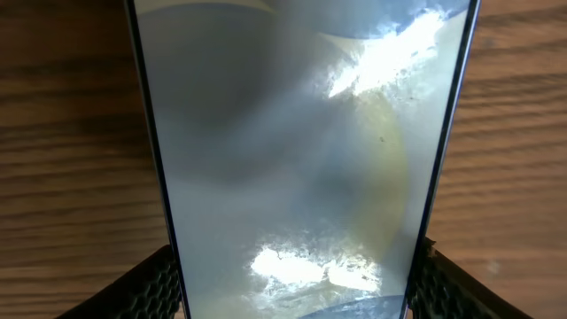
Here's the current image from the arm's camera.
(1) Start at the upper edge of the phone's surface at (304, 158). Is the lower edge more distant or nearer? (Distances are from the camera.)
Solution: More distant
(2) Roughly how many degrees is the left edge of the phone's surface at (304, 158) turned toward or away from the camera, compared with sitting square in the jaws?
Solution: 0 deg
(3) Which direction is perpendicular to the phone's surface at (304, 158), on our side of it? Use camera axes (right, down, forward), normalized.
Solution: (0.00, 0.37, -0.93)
